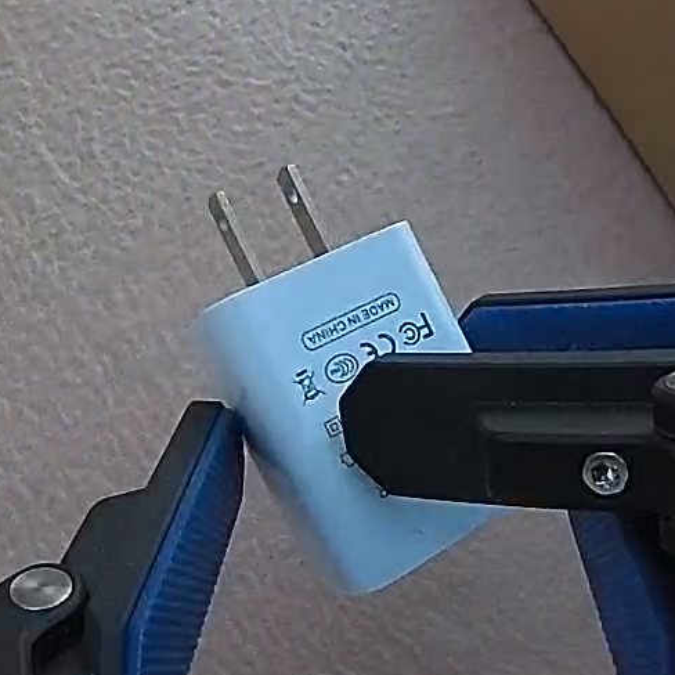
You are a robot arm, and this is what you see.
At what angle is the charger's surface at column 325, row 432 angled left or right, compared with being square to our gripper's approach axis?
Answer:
21 deg right
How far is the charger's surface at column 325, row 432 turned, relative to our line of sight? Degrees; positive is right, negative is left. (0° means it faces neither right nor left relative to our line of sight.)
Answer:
13
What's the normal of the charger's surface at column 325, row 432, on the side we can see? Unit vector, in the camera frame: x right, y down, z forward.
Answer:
[0.25, -0.08, -0.97]
